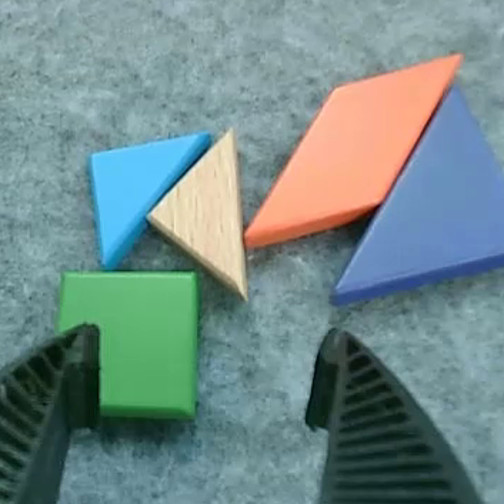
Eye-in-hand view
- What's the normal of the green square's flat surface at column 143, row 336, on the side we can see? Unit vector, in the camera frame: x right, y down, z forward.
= x=-0.02, y=-0.37, z=-0.93
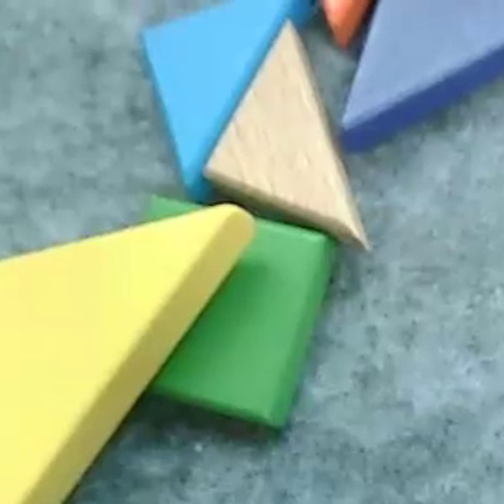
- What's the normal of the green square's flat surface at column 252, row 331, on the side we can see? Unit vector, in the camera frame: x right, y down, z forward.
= x=-0.28, y=-0.35, z=-0.90
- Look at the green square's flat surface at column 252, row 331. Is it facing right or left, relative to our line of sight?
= Left.
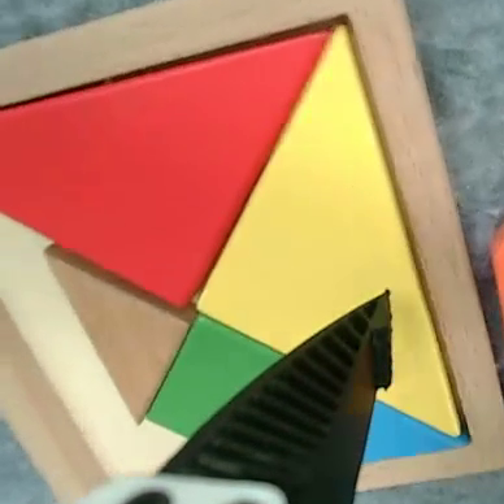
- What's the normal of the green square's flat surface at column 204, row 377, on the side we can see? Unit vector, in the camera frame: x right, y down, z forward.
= x=-0.34, y=0.42, z=-0.84
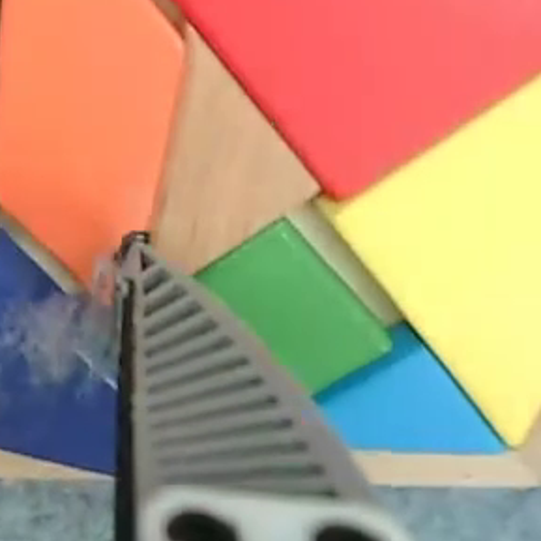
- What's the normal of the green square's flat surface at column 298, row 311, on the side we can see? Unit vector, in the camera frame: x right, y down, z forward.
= x=0.27, y=0.59, z=-0.76
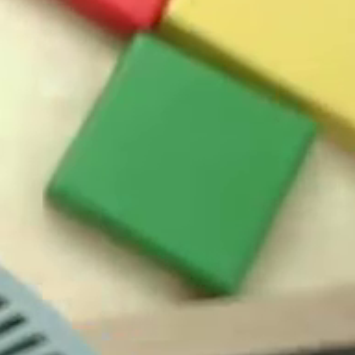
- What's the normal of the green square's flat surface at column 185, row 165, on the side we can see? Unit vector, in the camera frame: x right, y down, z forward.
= x=0.25, y=-0.22, z=-0.94
